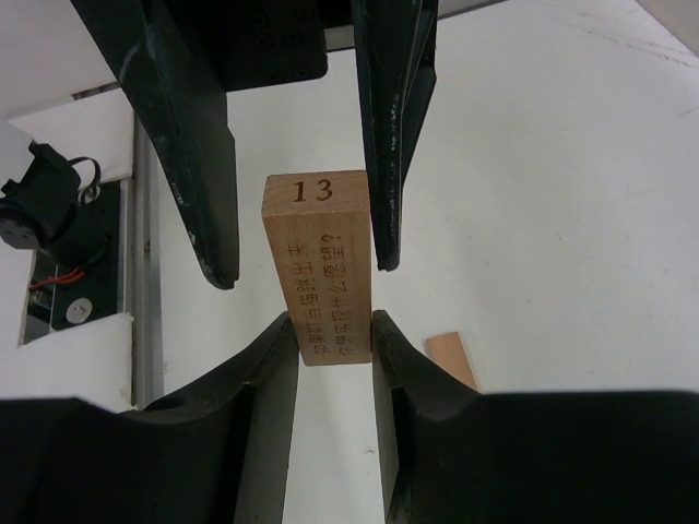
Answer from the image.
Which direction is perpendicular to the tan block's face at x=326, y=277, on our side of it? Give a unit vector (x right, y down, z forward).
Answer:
(0.00, 0.74, -0.68)
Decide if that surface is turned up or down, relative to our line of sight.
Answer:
down
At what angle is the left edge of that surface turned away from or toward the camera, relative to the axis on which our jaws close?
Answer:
0°
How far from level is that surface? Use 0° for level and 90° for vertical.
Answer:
77°
